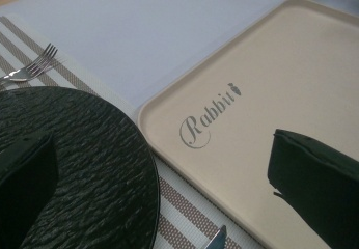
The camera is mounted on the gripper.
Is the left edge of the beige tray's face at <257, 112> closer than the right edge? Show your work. Normal (right, down, forward): (0.15, -0.59, -0.79)
Result: yes
